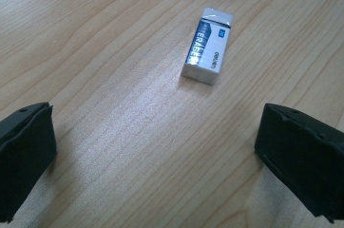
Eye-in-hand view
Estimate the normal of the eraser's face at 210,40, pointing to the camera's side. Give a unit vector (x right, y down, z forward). (0.16, -0.40, -0.91)
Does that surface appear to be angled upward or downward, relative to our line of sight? upward
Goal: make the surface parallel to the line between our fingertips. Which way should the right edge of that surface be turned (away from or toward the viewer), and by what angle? turn it toward the viewer by 2°
